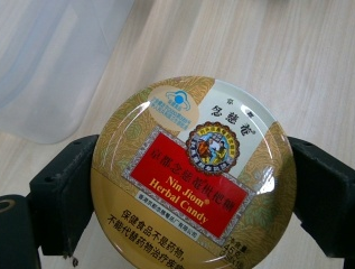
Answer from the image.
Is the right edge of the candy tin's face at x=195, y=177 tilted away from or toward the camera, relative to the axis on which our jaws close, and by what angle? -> 0°.
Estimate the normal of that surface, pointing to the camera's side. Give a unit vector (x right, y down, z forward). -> (0.04, -0.09, -0.99)
